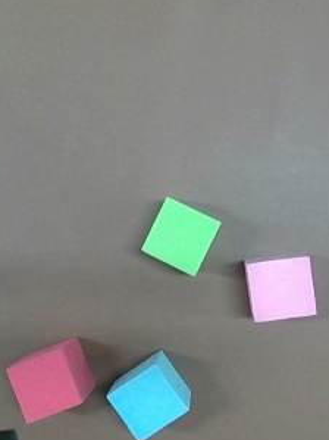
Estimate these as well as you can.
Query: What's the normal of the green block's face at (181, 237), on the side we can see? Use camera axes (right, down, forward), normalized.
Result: x=-0.14, y=-0.03, z=-0.99
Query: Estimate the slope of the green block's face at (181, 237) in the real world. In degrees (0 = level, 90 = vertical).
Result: 2 degrees.
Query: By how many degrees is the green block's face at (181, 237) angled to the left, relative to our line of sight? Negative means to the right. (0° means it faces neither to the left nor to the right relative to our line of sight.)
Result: 6
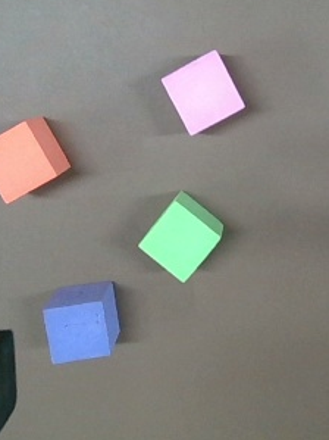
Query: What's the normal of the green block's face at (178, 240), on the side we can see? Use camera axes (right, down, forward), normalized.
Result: x=-0.10, y=0.21, z=-0.97
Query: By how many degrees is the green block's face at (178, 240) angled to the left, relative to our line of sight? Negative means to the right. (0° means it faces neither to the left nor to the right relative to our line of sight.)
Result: 5
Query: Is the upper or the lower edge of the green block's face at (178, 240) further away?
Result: Lower.
